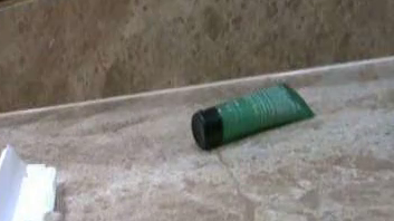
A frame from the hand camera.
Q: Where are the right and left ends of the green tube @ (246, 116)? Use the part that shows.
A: (309, 96) and (192, 133)
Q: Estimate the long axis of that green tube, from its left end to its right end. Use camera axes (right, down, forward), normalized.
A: [0.88, -0.21, 0.44]
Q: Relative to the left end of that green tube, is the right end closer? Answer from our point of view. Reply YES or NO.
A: NO
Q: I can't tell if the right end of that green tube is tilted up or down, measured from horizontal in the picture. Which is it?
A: up
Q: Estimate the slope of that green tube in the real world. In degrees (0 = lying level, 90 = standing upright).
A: 31°
